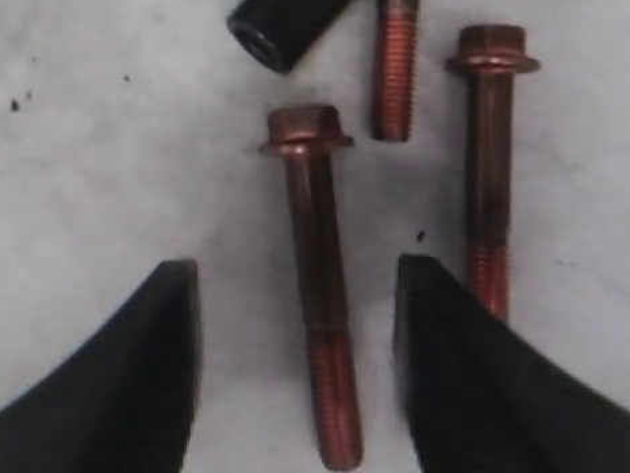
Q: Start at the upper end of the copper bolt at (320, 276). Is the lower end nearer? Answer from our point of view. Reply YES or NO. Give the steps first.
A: Ends: lower (341, 470); upper (302, 107)
Axis, upper to lower (right, down, forward): [0.10, 0.98, 0.19]
Result: NO
